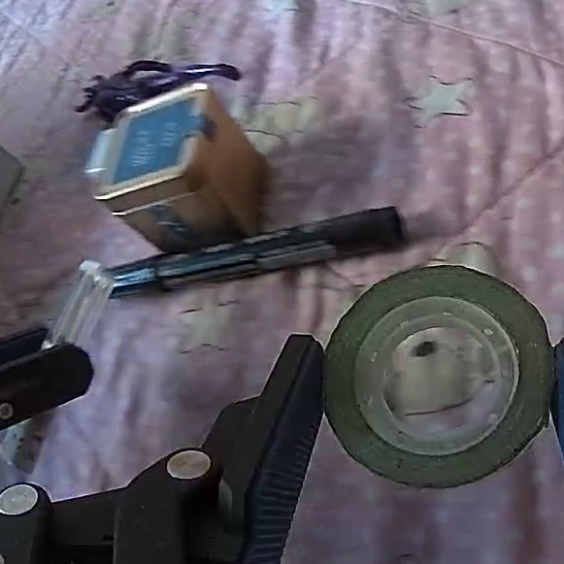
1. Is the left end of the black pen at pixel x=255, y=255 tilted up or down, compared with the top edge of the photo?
Down.
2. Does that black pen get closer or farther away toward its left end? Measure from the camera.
Farther away.
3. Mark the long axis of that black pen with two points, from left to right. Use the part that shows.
x=109, y=285 and x=402, y=224
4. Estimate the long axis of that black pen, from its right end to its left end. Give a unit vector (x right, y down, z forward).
x=-0.90, y=0.17, z=0.40
